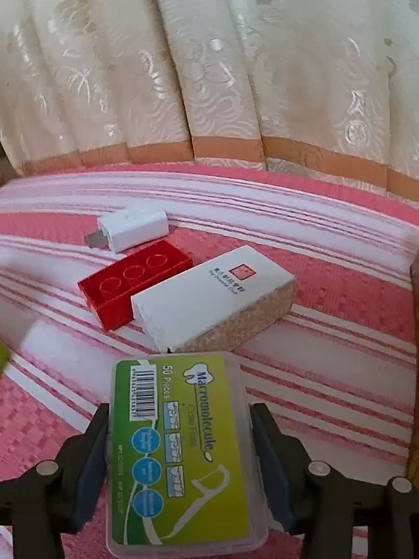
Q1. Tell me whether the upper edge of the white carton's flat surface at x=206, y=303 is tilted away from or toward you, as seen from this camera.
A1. Away.

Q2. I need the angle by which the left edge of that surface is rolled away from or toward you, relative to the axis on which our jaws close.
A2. Away by 7 degrees.

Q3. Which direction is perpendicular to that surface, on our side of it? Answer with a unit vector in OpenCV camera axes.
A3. [-0.04, -0.75, -0.67]

